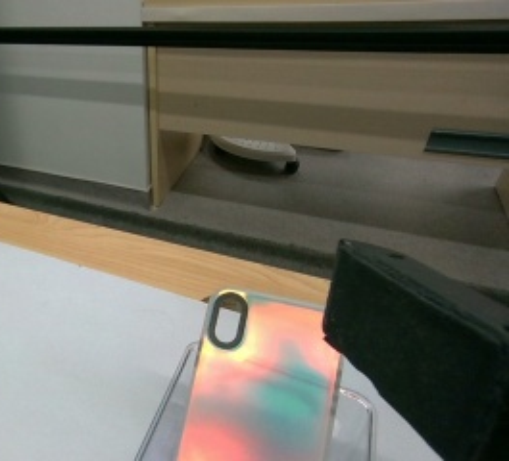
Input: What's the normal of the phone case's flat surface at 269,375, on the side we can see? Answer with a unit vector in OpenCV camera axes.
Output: x=0.00, y=-0.29, z=-0.96
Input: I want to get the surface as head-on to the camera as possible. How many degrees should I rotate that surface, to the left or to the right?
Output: Turn it 2 degrees to the left.
